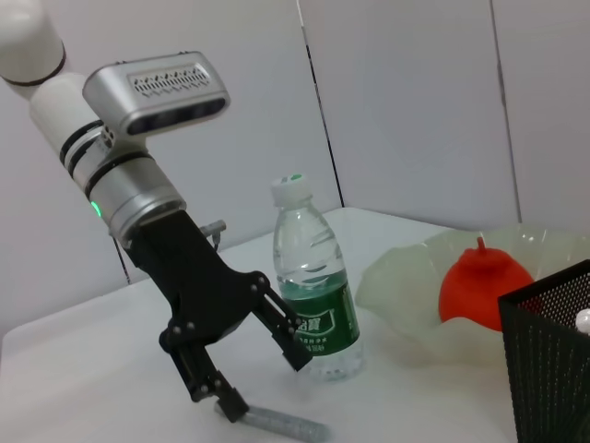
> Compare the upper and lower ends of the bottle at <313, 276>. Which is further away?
Lower.
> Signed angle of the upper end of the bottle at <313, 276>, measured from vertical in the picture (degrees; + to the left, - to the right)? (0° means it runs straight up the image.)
16
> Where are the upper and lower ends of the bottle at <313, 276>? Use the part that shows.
<285, 177> and <342, 379>
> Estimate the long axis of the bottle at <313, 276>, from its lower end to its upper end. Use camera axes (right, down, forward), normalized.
[-0.27, -0.96, -0.12]
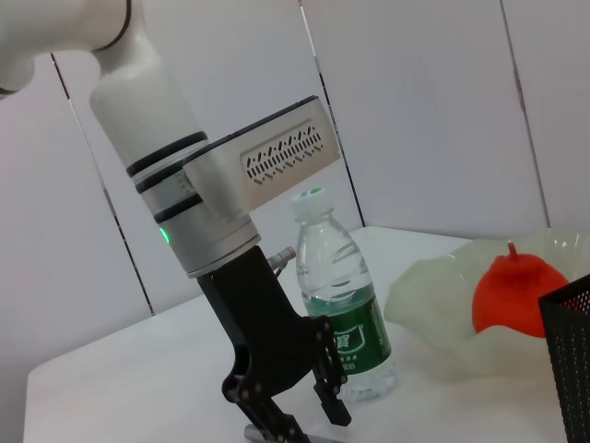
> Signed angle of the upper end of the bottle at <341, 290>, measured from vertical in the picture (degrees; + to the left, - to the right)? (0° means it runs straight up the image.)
21
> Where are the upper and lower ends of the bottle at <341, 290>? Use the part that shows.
<303, 192> and <381, 396>
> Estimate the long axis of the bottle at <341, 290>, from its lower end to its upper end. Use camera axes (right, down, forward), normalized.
[-0.36, -0.93, -0.06]
